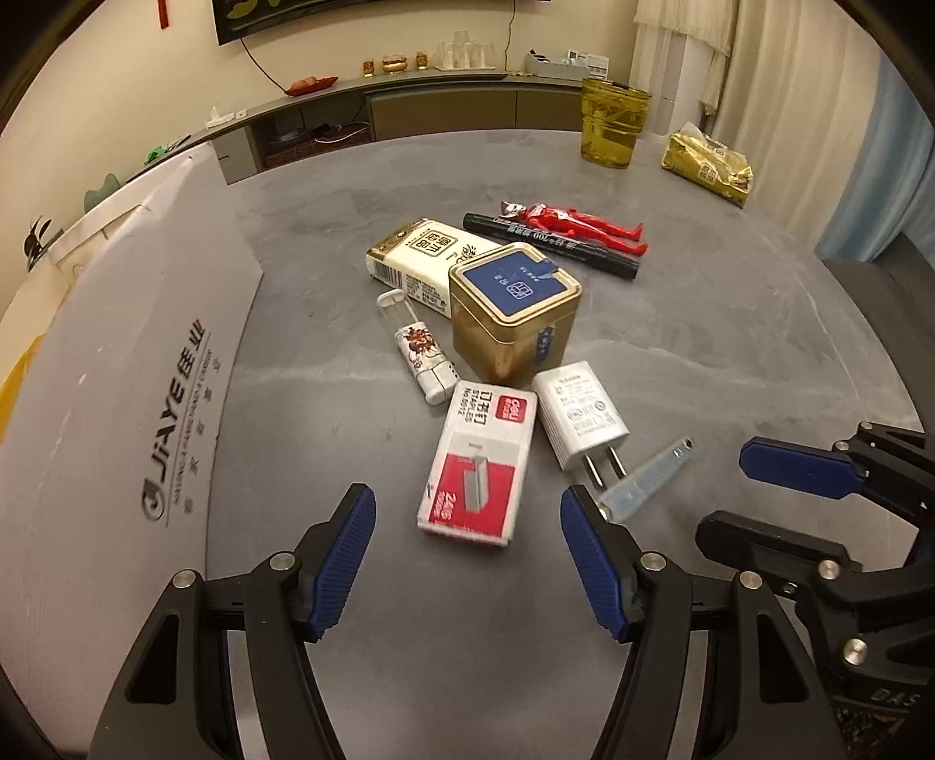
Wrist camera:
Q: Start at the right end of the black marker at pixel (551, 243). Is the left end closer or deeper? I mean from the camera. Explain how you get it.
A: Ends: left (462, 220); right (636, 273)
Axis, right to left (right, down, forward): [-0.90, -0.35, 0.25]
Result: deeper
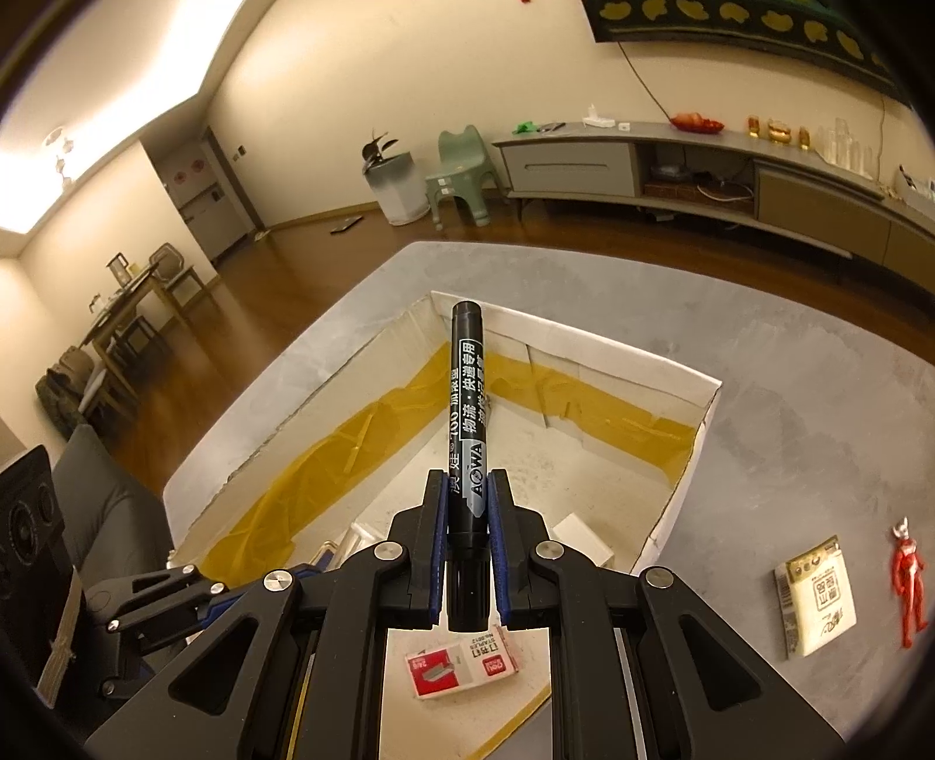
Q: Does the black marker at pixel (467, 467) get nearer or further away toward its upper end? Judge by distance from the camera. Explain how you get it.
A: Ends: upper (467, 301); lower (467, 632)
Axis, lower to upper (right, down, forward): [0.00, -0.83, 0.55]
Result: further away
